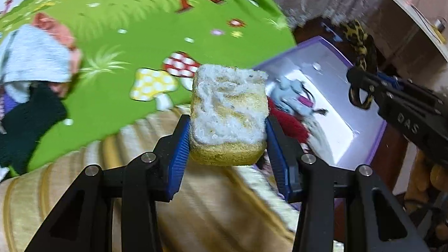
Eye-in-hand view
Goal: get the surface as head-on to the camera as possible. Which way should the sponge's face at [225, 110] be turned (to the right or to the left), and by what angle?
Turn it 7° left
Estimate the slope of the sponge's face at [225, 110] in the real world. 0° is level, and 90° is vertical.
6°
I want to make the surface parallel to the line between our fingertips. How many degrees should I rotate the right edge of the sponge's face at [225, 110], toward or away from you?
Turn it 6° toward me
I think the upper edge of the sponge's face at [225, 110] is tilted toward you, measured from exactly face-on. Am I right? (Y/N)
N
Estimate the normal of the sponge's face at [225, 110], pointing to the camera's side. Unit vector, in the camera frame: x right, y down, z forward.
x=0.11, y=-0.33, z=-0.94
